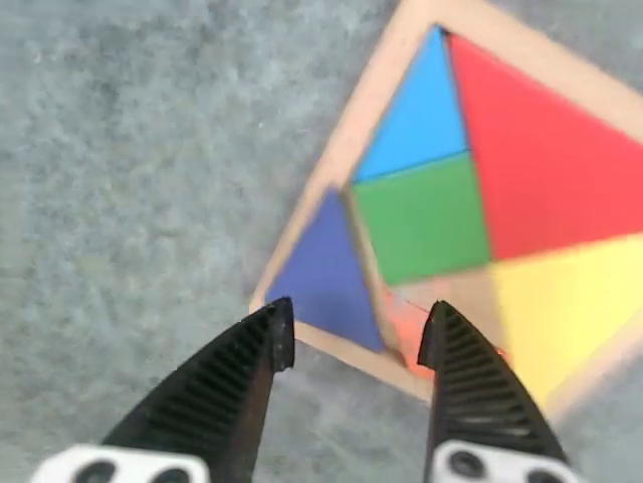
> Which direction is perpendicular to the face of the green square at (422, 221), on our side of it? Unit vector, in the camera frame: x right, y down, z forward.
[-0.07, 0.48, -0.88]
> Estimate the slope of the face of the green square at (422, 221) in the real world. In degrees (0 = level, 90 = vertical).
2 degrees
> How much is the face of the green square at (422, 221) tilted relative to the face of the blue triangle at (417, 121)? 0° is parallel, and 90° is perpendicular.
1 degree
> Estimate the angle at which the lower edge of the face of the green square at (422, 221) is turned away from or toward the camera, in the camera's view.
Away by 26 degrees
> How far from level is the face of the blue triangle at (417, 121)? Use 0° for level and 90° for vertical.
1 degree
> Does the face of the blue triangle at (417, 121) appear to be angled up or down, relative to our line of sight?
Down
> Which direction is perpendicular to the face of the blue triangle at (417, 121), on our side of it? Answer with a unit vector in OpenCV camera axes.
[-0.05, 0.47, -0.88]
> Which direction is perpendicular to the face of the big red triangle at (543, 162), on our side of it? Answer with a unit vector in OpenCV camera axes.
[-0.08, 0.47, -0.88]
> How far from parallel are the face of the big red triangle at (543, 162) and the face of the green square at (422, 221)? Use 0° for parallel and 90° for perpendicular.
1 degree
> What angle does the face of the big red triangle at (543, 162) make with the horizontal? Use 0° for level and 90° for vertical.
3 degrees
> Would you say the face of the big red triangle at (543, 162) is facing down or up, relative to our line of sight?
Down
